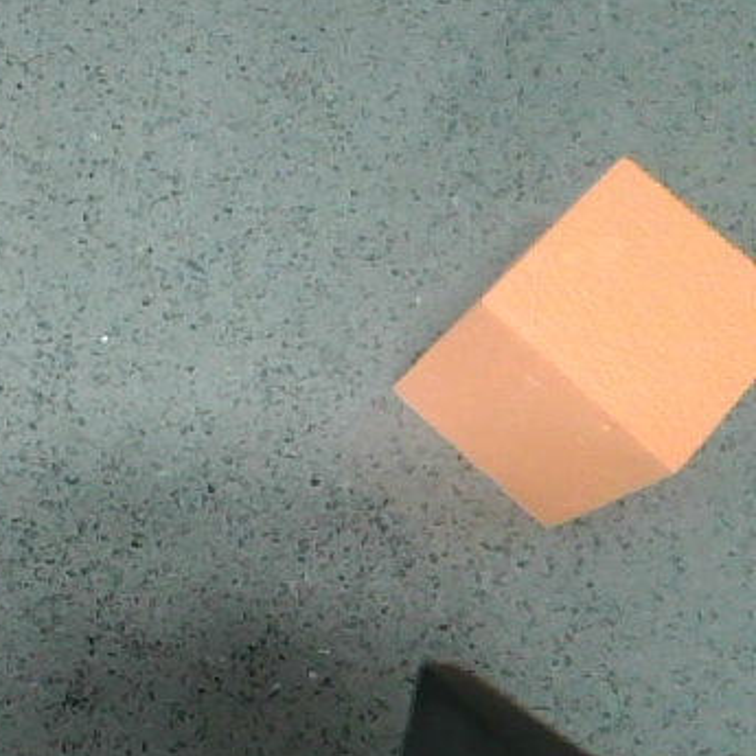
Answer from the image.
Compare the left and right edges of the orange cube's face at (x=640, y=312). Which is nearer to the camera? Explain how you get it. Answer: Normal (right, down, forward): (0.33, -0.34, -0.88)
Result: left
